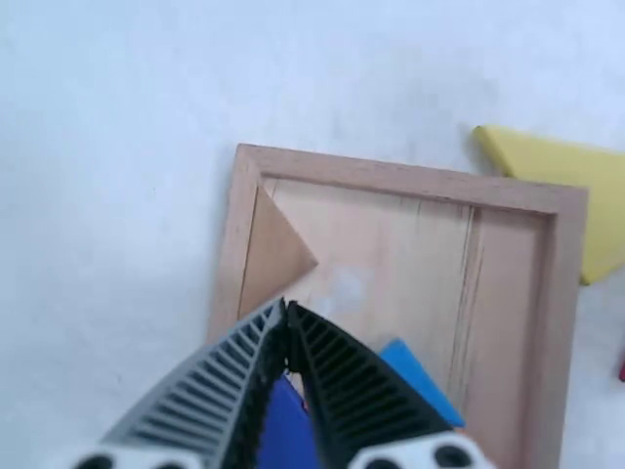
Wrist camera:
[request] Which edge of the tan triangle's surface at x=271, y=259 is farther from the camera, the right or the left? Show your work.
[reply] Normal (right, down, forward): x=-0.09, y=-0.10, z=-0.99
Result: the left edge
